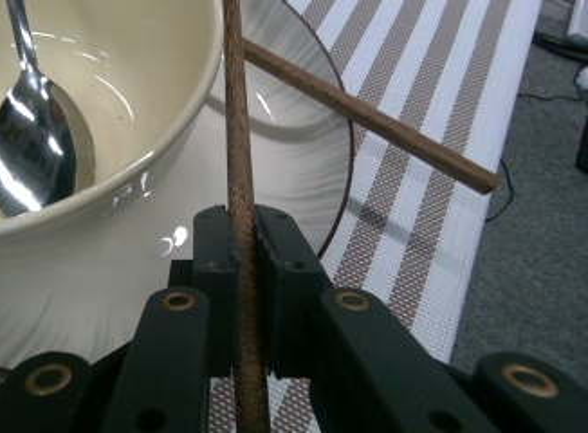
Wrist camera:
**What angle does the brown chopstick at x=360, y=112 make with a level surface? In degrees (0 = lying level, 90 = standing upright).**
2°

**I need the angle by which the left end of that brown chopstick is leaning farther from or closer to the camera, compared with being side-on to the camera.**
1° closer

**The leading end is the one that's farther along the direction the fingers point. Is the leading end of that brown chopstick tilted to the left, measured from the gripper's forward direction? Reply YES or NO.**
YES

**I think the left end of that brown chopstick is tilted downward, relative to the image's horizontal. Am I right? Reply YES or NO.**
NO

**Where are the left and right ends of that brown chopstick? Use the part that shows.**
x=241, y=46 and x=494, y=188

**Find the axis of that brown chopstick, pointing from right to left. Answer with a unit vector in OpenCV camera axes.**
(-0.84, -0.54, -0.01)

